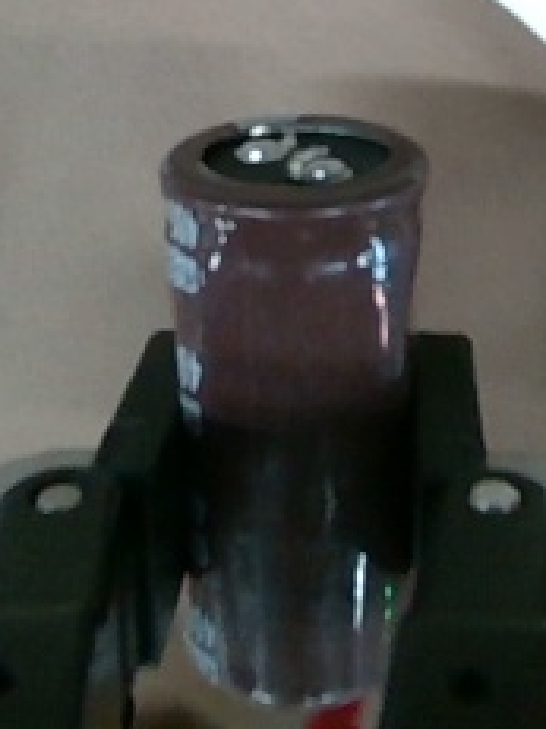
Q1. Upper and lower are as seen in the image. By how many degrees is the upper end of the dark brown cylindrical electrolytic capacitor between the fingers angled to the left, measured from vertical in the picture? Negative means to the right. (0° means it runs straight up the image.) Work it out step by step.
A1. Ends: upper x=300, y=118; lower x=304, y=703
Result: 0

